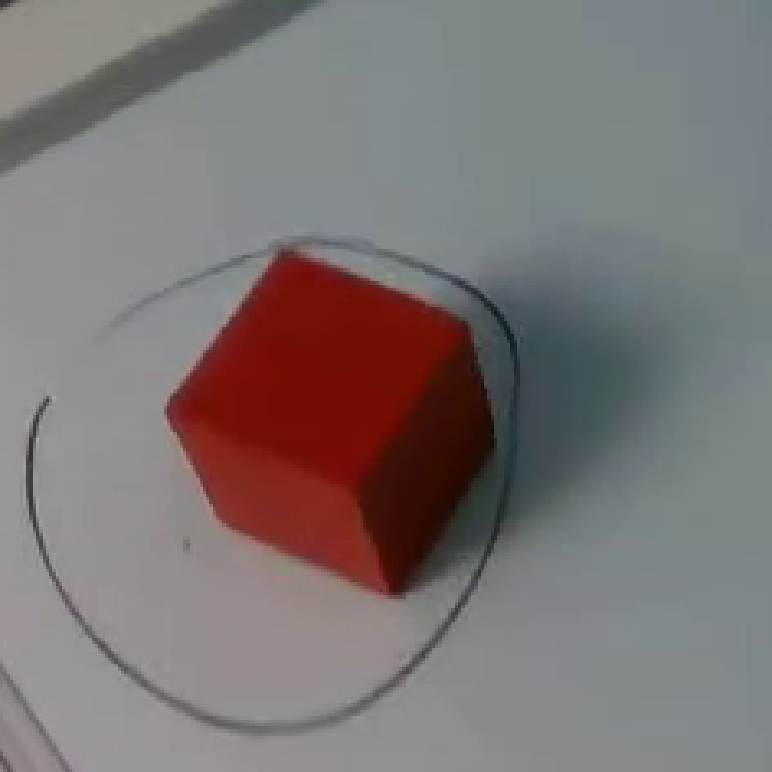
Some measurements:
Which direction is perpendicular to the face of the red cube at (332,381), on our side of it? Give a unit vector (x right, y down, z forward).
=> x=-0.17, y=-0.54, z=-0.83
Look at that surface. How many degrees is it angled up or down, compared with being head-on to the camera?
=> Up by 33°
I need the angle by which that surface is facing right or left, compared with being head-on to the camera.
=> Left by 13°
